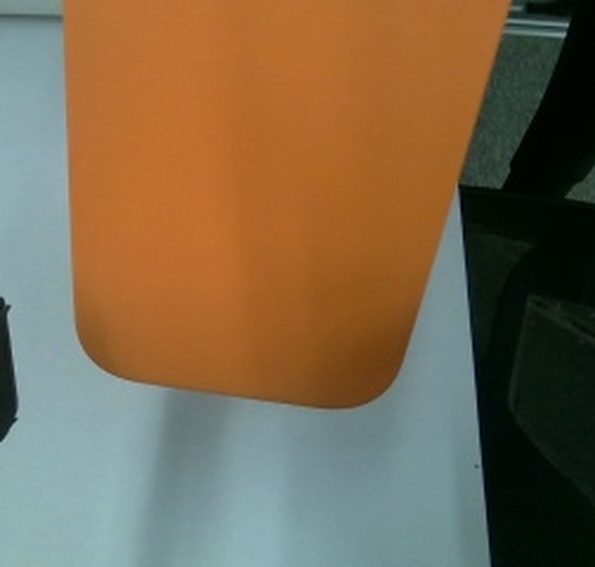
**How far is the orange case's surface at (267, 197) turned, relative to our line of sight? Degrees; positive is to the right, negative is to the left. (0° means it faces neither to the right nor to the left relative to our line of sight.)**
0

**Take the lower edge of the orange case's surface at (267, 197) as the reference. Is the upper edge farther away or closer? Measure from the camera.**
Closer.

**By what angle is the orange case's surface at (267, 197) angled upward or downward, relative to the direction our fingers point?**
Downward by 8°.

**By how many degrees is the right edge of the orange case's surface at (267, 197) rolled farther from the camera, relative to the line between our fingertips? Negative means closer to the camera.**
-6

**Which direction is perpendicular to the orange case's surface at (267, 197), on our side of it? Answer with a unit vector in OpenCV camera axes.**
(0.05, 0.42, -0.90)

